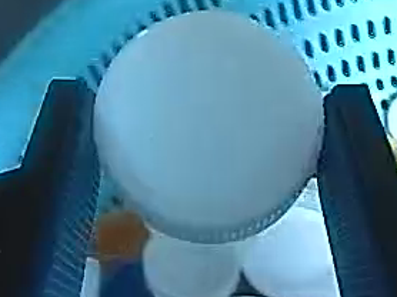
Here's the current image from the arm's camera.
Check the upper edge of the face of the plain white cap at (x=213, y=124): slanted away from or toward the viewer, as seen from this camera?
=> away
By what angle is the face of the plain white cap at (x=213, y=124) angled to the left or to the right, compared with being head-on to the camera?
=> 2° left
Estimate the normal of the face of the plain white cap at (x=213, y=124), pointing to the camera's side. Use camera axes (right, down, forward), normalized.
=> [-0.04, -0.36, -0.93]
